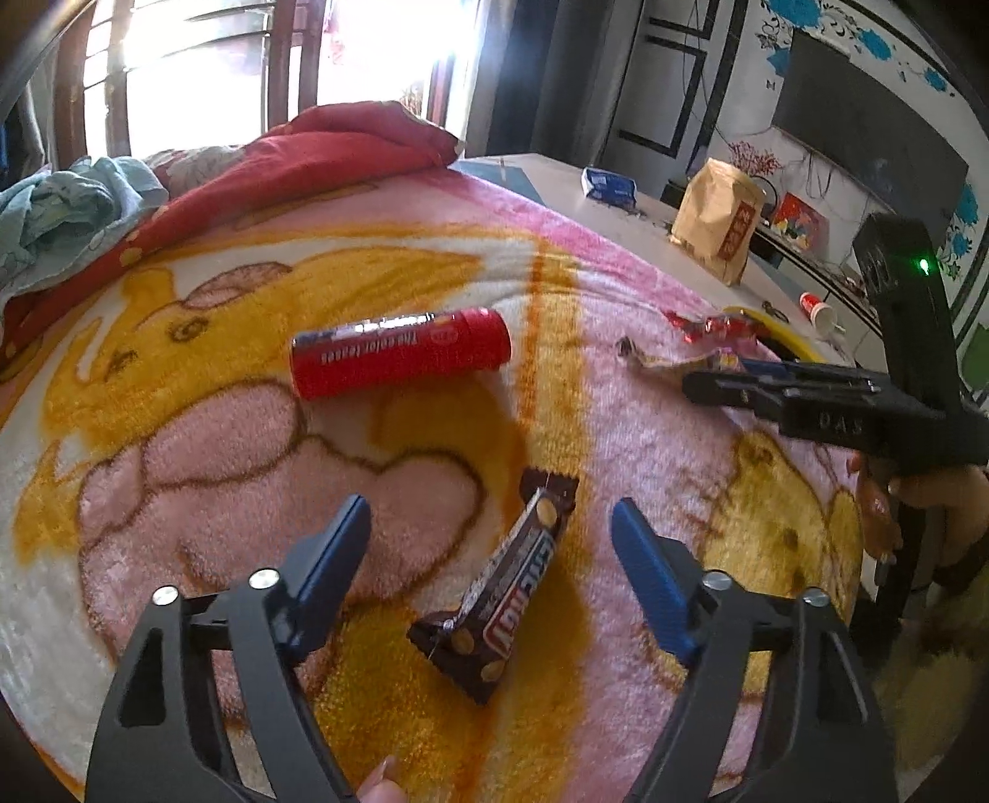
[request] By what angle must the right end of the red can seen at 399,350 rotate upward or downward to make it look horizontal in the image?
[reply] turn it 9 degrees downward
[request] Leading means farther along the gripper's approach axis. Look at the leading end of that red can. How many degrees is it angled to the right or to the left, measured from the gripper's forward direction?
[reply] 69 degrees to the right
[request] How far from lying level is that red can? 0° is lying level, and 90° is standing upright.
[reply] 2 degrees
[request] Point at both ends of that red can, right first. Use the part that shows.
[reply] 509,333 and 290,370
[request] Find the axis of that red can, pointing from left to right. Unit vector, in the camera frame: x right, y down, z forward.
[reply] x=0.92, y=-0.18, z=0.34
